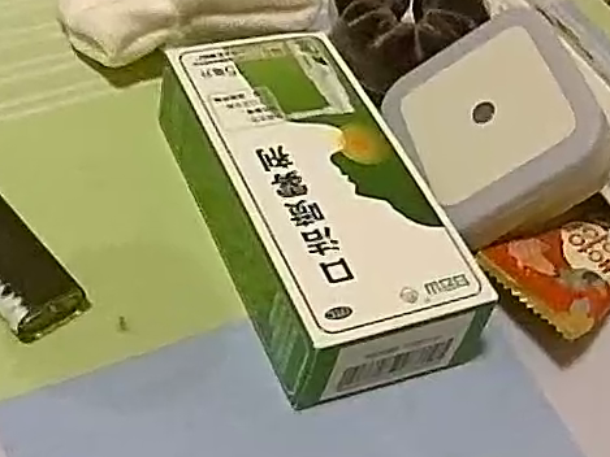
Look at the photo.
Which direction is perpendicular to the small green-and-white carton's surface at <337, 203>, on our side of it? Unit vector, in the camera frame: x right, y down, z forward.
x=0.20, y=-0.64, z=-0.74
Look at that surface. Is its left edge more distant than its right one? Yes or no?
No.
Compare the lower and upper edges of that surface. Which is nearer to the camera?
The lower edge.
